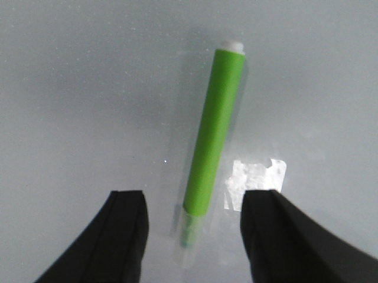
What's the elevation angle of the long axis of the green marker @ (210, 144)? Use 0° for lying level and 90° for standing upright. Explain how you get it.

Ends: upper (234, 41); lower (186, 248)
Axis, lower to upper (right, down, forward): [0.20, -0.93, -0.30]
Up: [-0.07, 0.24, -0.97]
Result: 3 degrees.

